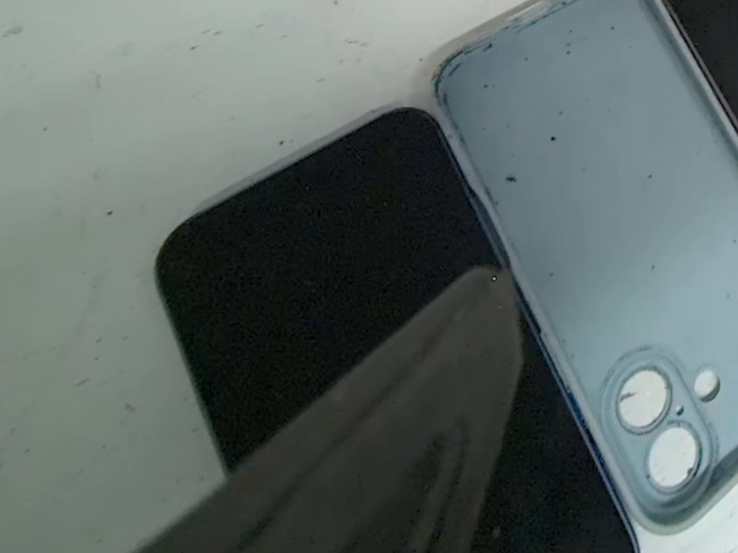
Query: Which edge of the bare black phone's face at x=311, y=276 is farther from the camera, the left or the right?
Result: Left.
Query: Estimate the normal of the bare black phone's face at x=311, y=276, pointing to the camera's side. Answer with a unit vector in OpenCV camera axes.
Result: x=-0.21, y=-0.03, z=-0.98
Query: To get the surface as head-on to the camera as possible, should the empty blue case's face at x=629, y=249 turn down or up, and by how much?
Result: Turn it down by 2 degrees.
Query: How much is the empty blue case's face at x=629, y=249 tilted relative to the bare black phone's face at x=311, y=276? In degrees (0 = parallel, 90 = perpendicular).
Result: 0 degrees.
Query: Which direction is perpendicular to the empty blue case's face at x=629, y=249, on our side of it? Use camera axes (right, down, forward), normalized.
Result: x=-0.21, y=-0.04, z=-0.98
